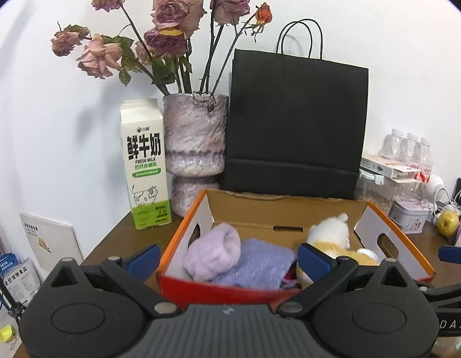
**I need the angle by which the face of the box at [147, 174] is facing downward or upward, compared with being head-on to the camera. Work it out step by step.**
Normal (right, down, forward): (0.52, 0.27, -0.81)
Result: 15 degrees downward

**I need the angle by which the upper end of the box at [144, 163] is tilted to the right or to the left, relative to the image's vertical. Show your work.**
Ends: upper [141, 98]; lower [153, 227]
Result: 6 degrees to the left

